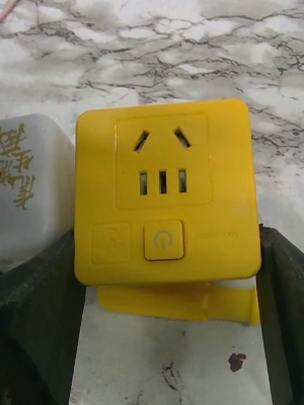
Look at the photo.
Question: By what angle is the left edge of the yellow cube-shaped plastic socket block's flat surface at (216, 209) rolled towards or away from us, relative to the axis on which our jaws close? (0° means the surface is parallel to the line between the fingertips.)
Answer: 5 degrees away

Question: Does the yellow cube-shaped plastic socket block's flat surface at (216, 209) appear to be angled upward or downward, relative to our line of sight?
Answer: up

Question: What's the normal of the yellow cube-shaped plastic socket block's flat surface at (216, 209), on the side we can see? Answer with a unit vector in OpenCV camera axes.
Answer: x=-0.21, y=-0.23, z=-0.95

